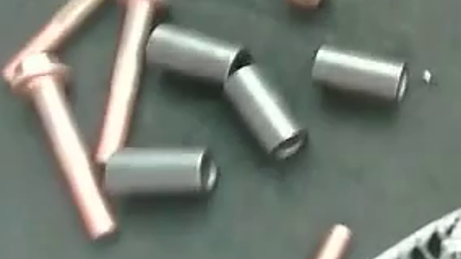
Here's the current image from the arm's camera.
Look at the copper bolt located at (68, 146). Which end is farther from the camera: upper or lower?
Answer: Upper.
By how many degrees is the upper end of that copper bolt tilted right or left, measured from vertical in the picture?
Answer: 23 degrees left.
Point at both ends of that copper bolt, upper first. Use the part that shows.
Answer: (29, 54) and (106, 235)
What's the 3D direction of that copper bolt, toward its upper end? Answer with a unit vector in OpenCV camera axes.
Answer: x=-0.38, y=-0.87, z=0.32
